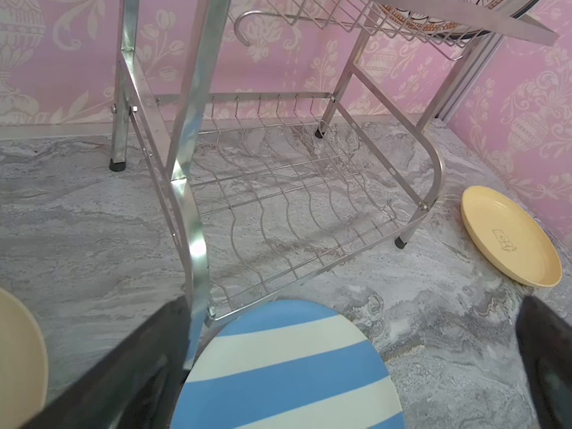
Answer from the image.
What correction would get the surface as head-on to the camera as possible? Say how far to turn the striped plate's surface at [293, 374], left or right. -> turn it 19° left
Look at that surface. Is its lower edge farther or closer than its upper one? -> closer
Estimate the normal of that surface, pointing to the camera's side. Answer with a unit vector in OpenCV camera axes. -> (0.31, -0.57, -0.76)
